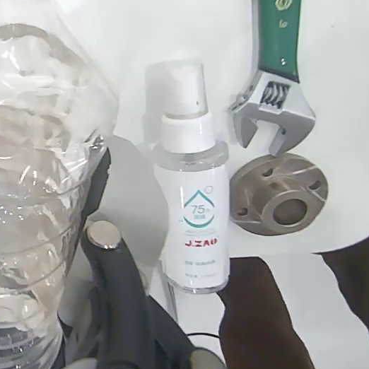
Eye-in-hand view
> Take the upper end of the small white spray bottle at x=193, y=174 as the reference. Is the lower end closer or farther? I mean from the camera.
farther
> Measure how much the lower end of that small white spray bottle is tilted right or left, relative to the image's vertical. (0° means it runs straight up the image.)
4 degrees right
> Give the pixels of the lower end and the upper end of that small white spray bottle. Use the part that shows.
x=200, y=293 and x=182, y=59
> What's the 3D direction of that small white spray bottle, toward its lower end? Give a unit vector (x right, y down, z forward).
[0.06, 0.93, 0.36]
